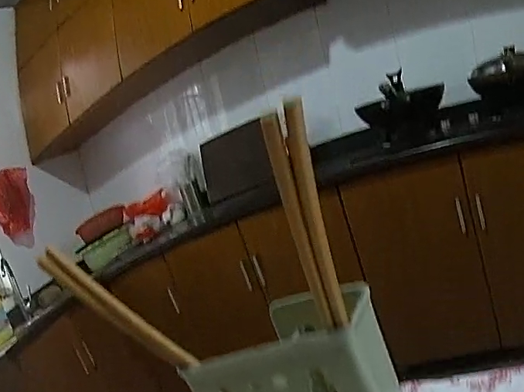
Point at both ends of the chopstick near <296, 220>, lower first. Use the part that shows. <330, 327> and <271, 112>
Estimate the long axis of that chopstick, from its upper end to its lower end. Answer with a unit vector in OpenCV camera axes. (0.29, 0.82, 0.49)
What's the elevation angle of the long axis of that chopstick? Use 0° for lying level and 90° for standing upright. 64 degrees
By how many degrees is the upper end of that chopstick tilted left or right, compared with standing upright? 2 degrees right
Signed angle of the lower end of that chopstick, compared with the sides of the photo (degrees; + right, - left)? 15
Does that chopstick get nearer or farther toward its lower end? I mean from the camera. Farther
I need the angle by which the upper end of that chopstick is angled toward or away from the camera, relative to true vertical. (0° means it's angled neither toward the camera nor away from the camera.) 26 degrees toward
